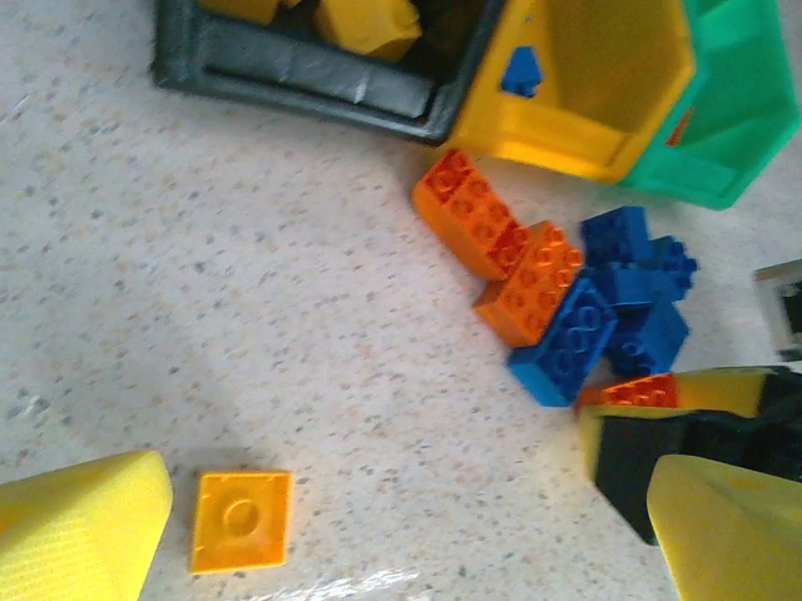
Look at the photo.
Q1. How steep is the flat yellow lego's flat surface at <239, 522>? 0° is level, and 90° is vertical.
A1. 3 deg

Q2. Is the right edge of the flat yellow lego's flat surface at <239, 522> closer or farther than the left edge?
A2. farther

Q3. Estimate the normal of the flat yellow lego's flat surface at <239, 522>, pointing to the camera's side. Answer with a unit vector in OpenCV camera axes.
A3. x=0.46, y=-0.18, z=-0.87

